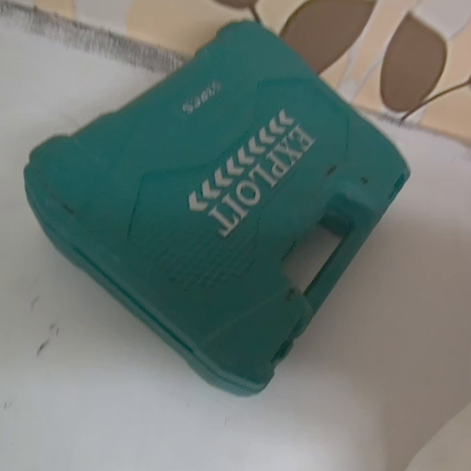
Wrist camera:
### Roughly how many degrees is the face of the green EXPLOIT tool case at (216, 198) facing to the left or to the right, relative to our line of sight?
To the right by 15°

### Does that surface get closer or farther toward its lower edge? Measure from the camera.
Closer

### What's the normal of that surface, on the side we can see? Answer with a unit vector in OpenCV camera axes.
[0.25, -0.51, -0.83]

